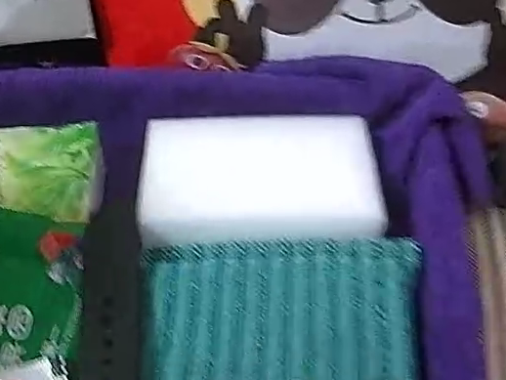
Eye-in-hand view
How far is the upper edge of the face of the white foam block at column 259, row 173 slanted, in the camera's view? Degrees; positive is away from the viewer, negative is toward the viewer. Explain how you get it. Normal (right, down, forward): (-0.02, -0.63, -0.78)
Result: 41
